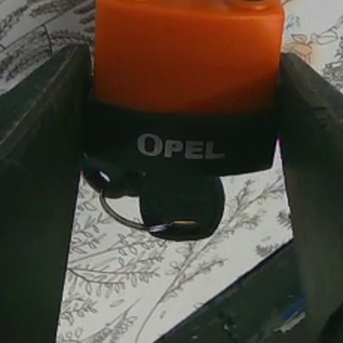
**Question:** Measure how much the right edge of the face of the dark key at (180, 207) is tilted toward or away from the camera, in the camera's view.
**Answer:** away from the camera by 2 degrees

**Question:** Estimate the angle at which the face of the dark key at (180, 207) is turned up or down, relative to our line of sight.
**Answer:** down by 44 degrees

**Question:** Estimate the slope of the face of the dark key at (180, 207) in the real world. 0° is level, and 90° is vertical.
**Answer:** 32 degrees

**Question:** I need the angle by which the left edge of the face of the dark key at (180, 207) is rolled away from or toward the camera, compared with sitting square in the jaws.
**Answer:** toward the camera by 2 degrees

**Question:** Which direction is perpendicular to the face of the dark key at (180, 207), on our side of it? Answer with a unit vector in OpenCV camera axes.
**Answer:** [0.01, 0.66, -0.75]

